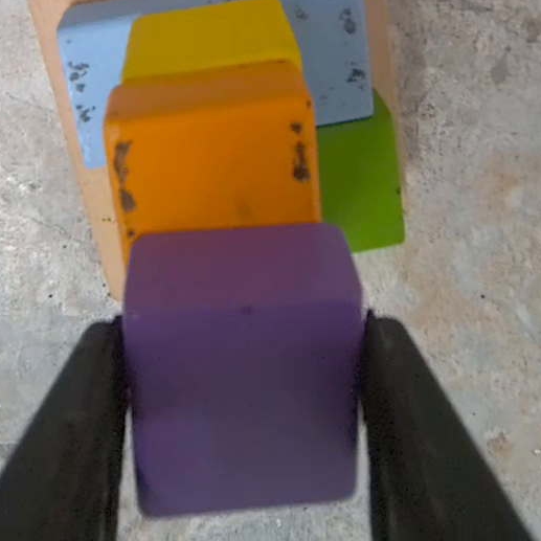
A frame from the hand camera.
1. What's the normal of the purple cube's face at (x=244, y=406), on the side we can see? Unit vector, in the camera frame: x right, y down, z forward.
x=0.07, y=0.56, z=-0.83
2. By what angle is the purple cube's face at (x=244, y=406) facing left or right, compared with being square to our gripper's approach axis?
1° right.
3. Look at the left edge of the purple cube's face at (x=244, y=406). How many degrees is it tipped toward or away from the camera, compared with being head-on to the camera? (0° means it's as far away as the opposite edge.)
3° toward.
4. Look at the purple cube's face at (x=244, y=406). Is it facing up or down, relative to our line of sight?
Down.
